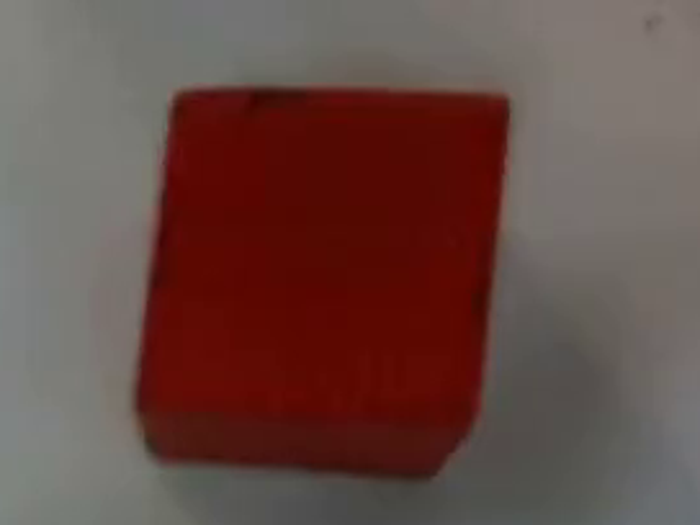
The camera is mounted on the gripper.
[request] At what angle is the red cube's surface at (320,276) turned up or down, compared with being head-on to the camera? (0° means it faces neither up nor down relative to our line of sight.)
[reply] up by 15 degrees
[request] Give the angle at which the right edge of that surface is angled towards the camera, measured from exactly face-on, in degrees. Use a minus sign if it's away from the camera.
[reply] -2
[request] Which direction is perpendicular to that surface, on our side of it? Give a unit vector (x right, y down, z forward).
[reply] x=0.06, y=-0.27, z=-0.96
